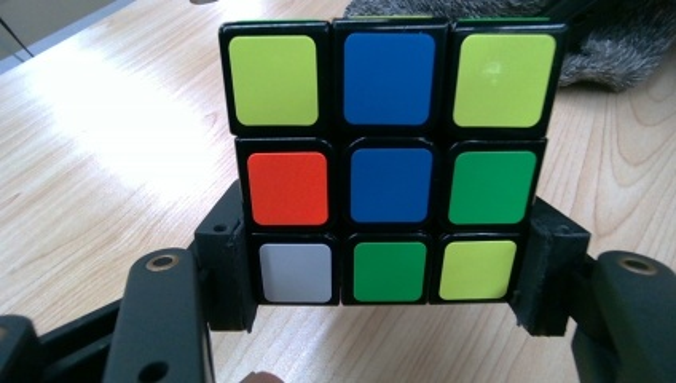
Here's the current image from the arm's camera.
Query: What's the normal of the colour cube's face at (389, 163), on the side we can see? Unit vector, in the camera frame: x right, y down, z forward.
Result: x=-0.04, y=0.35, z=-0.93
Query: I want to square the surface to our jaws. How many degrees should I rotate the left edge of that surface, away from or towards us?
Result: Turn it 2° towards us.
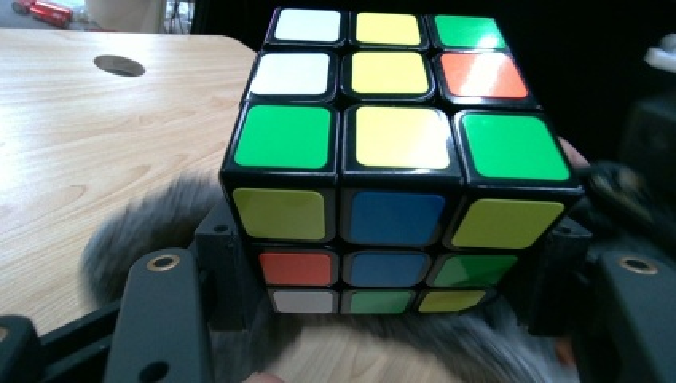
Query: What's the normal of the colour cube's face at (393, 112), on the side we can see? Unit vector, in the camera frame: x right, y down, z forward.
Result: x=0.03, y=-0.54, z=-0.84
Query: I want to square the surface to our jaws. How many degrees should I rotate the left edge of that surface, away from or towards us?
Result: Turn it 1° away from us.
